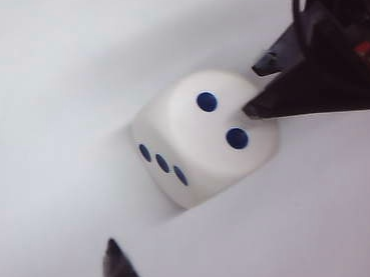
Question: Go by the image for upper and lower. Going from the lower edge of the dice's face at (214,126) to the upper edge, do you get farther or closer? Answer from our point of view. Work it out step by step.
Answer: Normal (right, down, forward): [0.28, -0.30, -0.91]
Result: farther

